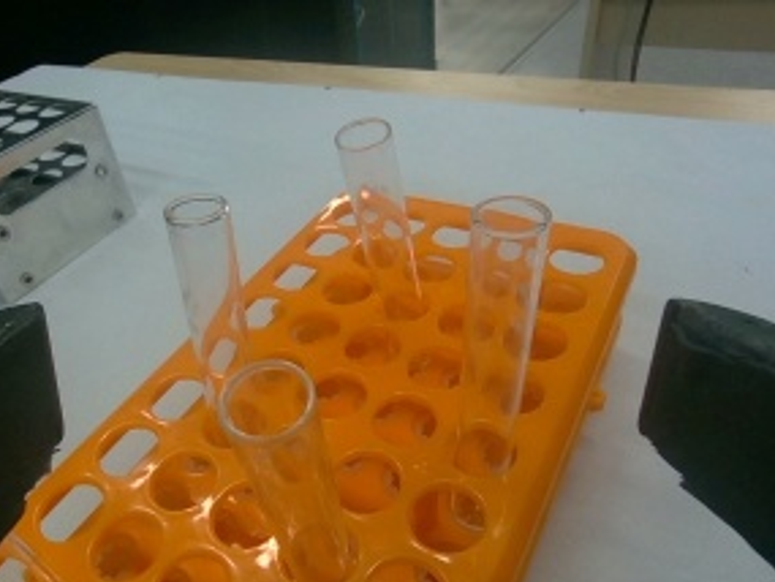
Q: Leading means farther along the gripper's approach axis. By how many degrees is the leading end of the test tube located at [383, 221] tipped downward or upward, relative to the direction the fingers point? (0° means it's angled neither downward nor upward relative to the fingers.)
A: down by 57 deg
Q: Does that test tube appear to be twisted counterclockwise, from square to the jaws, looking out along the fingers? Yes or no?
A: yes
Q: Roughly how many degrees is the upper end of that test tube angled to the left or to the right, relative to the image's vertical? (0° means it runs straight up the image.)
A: left by 14 deg
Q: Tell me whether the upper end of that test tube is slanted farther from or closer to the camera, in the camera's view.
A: closer
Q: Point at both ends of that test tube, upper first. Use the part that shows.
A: [358, 120] and [407, 319]
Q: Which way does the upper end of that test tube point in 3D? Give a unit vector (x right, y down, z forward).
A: (-0.17, -0.64, -0.74)
